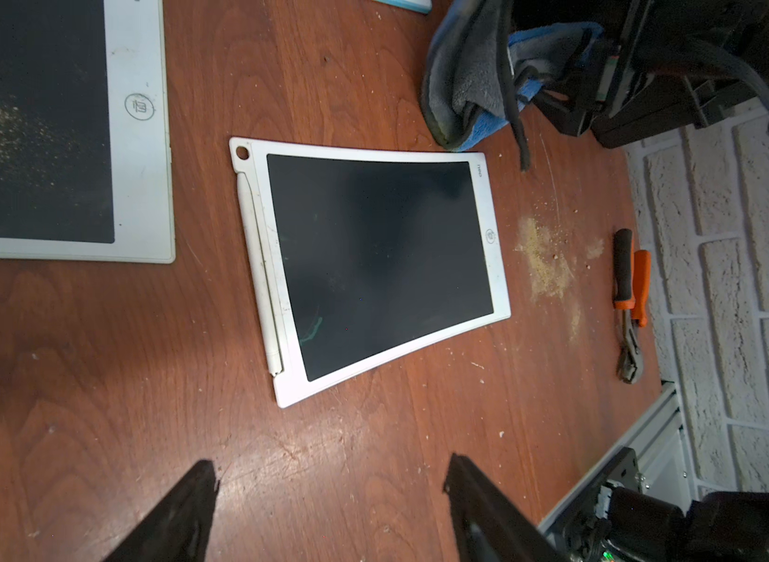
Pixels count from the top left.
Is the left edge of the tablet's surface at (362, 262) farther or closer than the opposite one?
Closer.
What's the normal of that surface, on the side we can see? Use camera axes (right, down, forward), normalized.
[0.62, -0.09, -0.78]
